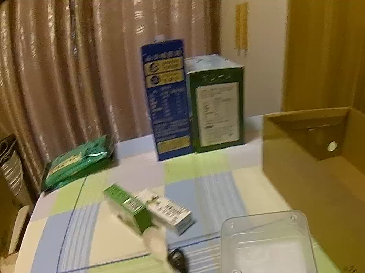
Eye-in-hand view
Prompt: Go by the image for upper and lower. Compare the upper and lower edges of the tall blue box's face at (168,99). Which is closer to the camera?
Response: Upper

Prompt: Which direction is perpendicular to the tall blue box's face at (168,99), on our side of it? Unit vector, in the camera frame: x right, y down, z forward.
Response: (0.15, 0.38, -0.91)

